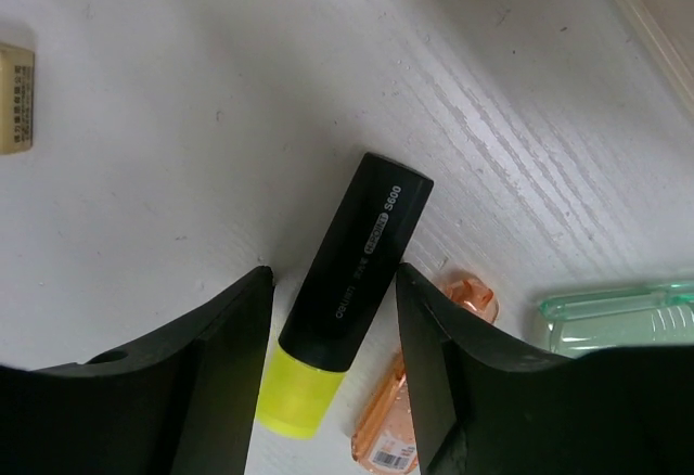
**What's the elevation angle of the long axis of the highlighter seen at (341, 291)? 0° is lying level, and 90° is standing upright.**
8°.

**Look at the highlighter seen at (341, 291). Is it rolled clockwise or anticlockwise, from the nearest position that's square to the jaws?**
Clockwise.

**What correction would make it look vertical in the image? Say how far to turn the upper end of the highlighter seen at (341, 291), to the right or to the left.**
Turn it 25° to the left.

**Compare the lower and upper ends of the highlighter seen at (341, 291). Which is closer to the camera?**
The upper end.

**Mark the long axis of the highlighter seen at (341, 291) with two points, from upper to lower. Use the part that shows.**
(399, 163) and (276, 432)

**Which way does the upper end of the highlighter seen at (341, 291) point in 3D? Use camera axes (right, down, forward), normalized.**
[0.40, -0.89, -0.20]

